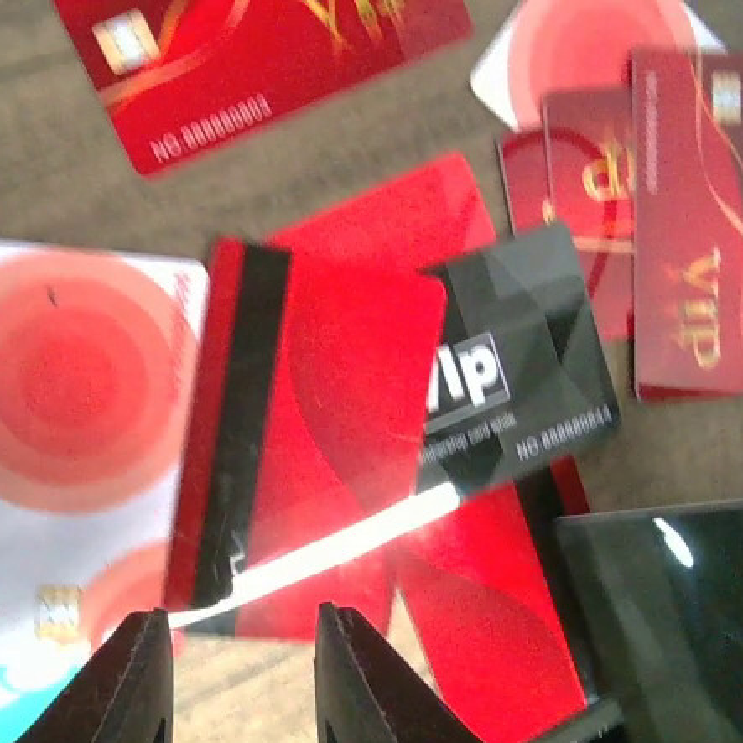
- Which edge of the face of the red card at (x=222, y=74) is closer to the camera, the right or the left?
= left
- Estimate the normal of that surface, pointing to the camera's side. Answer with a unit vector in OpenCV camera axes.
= [0.40, 0.02, -0.92]
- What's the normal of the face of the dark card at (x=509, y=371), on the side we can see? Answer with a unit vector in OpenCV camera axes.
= [0.39, 0.01, -0.92]
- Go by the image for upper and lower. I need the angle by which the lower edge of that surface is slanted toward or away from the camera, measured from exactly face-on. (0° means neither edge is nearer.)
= away by 1 degree
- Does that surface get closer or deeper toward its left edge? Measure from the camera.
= closer
